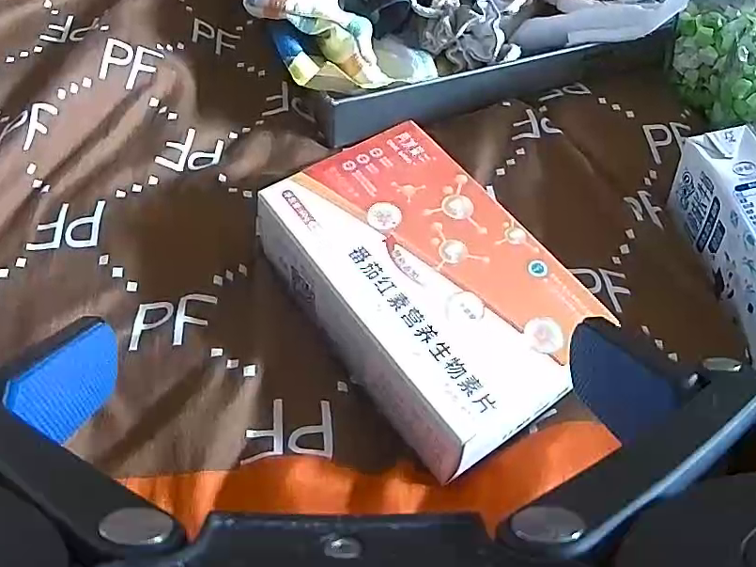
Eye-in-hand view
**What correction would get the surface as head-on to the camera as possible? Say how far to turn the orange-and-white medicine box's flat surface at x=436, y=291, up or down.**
turn it 33° down

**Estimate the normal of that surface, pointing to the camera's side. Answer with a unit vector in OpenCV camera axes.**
[0.07, -0.54, -0.84]

